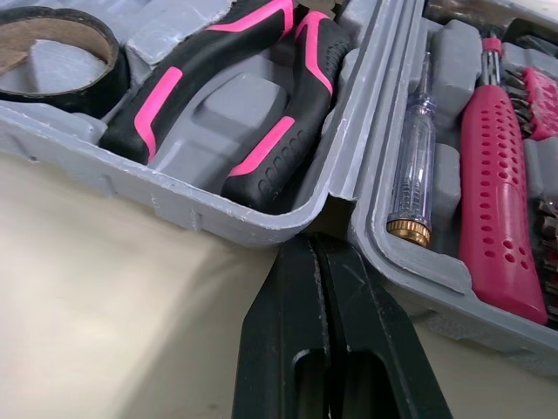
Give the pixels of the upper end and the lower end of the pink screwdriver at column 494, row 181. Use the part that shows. column 483, row 39 and column 503, row 321
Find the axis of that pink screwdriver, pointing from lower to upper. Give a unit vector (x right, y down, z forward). [0.31, -0.77, 0.56]
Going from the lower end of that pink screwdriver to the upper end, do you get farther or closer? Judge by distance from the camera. farther
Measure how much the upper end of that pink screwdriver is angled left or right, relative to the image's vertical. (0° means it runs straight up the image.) left by 4 deg
